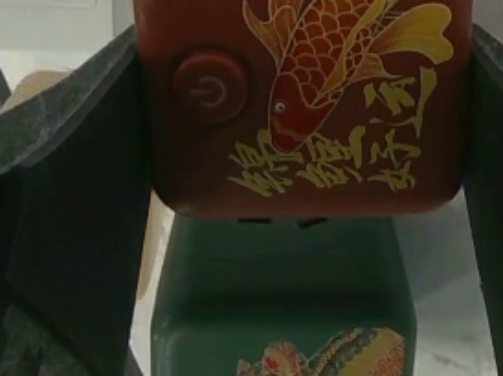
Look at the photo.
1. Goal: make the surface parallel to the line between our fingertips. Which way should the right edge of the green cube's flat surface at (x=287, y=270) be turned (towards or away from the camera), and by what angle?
0°
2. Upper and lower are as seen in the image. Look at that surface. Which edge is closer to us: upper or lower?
lower
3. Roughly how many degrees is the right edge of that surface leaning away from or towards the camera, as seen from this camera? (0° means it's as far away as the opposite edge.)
2° towards
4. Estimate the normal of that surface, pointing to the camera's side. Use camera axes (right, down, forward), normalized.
(-0.04, -0.81, -0.59)
